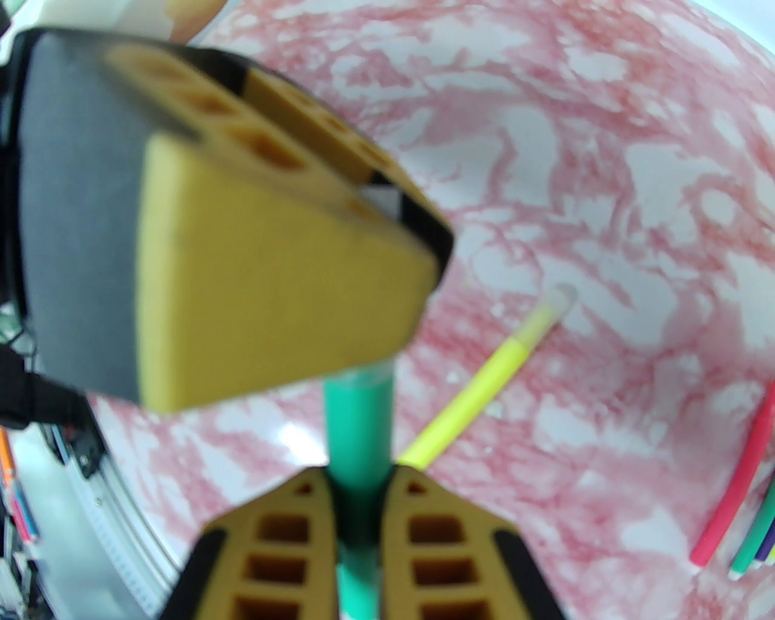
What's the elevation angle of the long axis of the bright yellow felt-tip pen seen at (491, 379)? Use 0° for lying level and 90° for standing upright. 4 degrees
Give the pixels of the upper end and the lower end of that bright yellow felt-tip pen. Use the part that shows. (570, 284) and (404, 468)
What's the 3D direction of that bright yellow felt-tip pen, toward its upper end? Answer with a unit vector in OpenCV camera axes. x=0.67, y=-0.74, z=-0.02
